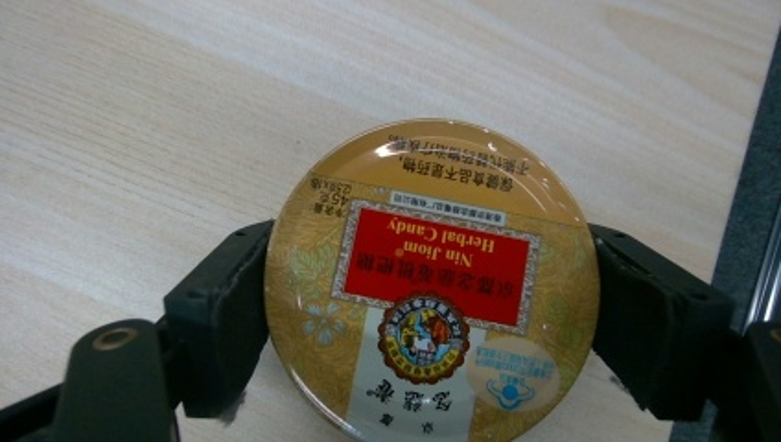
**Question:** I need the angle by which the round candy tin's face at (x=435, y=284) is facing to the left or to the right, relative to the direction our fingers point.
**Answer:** 2° to the right.

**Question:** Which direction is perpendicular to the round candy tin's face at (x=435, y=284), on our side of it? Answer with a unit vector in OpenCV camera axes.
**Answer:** x=0.03, y=-0.12, z=-0.99

